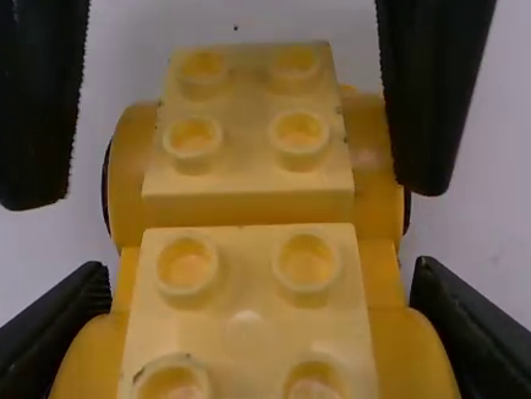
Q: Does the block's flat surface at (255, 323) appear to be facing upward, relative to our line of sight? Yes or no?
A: yes
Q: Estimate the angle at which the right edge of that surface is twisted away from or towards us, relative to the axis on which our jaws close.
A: 1° towards
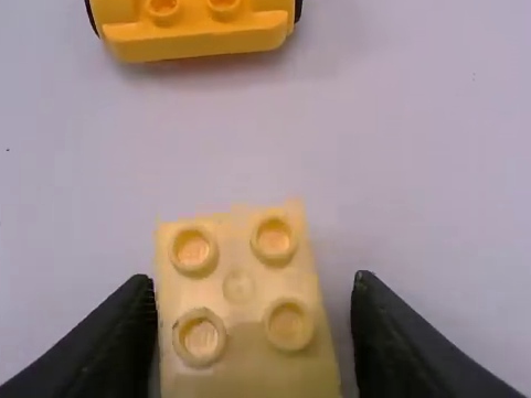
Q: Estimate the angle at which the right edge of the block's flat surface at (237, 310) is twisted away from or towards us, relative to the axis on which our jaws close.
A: 1° away
